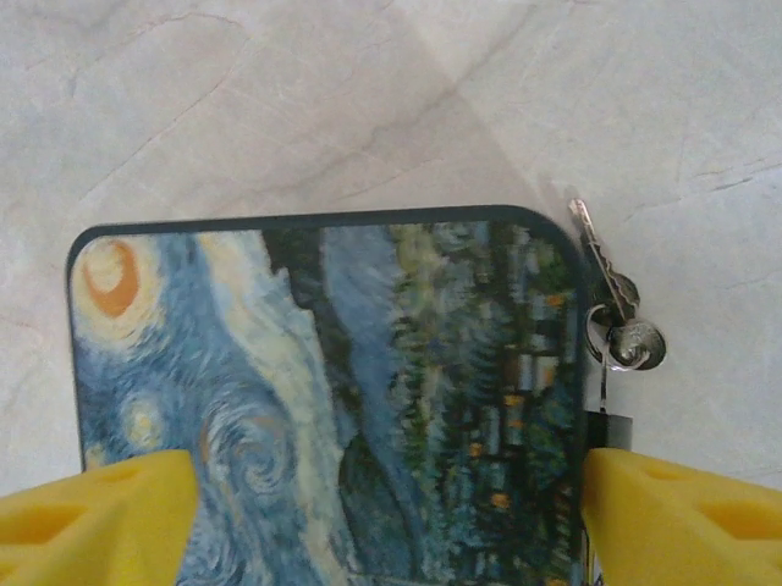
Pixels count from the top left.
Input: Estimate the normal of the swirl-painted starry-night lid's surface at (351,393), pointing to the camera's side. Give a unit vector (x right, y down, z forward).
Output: [-0.38, 0.10, -0.92]
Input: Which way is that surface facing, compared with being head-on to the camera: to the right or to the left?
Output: Left
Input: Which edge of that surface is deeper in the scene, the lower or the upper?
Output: Lower
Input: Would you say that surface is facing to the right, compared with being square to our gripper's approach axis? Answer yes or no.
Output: No
